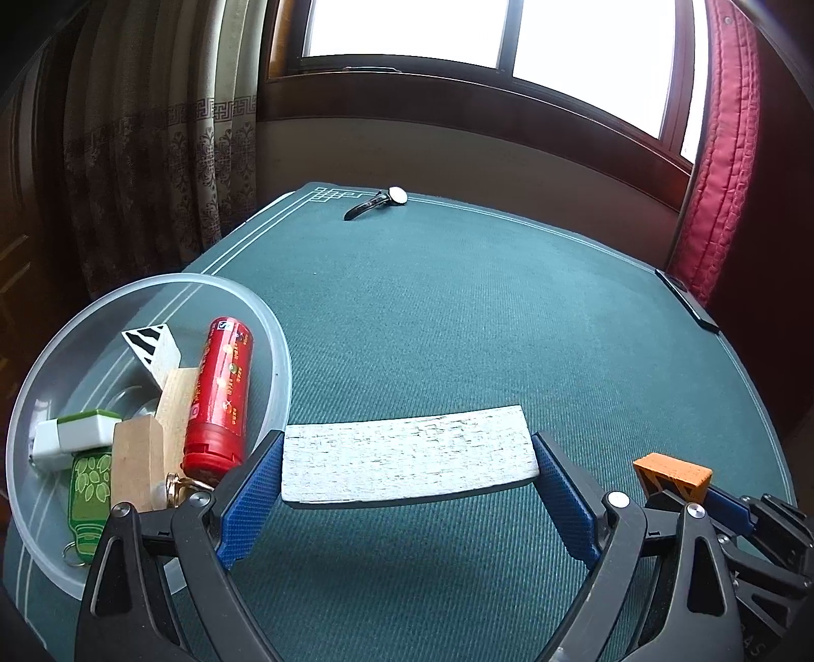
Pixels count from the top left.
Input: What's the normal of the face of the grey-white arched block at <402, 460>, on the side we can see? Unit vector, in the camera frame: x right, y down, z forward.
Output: (-0.01, -0.72, -0.69)
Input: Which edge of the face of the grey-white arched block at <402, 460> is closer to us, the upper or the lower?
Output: Lower.
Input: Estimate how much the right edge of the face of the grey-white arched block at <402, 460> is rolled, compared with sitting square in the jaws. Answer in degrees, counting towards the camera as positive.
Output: 1
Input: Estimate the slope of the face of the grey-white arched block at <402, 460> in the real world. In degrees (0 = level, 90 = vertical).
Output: 8°.
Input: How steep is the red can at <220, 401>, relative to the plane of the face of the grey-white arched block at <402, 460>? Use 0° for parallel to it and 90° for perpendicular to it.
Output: 1°.
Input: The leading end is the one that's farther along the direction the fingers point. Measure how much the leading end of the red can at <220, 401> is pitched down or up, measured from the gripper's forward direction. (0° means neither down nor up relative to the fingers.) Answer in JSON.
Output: {"direction": "up", "degrees": 30}
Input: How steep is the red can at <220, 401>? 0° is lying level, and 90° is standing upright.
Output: 0°.
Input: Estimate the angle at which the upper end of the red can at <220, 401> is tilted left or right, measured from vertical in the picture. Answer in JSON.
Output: {"direction": "right", "degrees": 8}
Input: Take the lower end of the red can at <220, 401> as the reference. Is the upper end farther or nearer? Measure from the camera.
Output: Farther.
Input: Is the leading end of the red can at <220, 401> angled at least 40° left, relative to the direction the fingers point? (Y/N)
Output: N
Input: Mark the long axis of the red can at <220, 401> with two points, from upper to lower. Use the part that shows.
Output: <236, 319> and <213, 485>
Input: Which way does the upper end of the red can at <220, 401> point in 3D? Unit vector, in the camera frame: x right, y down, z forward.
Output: (-0.25, -0.66, 0.71)
